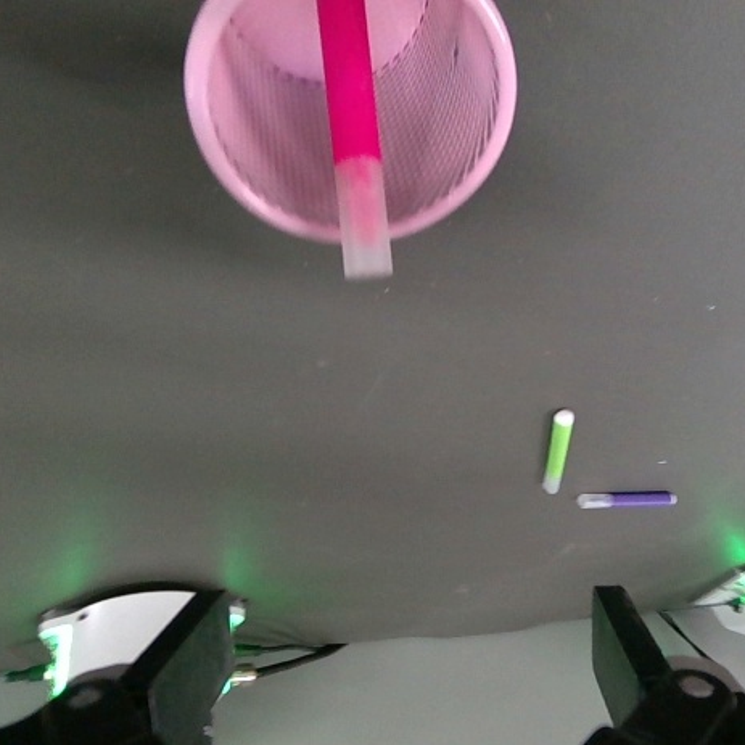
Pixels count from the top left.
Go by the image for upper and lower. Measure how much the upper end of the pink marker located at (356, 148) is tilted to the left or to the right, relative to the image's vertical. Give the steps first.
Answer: Ends: upper (341, 0); lower (369, 277)
Result: Left by 6°.
